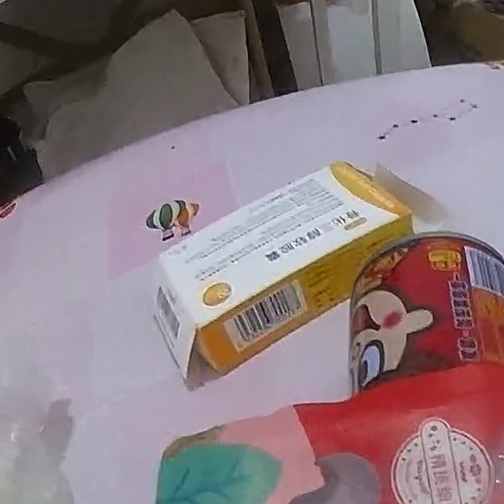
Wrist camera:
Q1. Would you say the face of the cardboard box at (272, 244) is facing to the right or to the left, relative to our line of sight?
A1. Left.

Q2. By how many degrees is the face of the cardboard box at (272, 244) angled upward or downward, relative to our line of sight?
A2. Up by 52°.

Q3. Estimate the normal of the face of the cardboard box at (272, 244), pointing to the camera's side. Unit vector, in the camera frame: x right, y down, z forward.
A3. (-0.29, -0.75, -0.59)

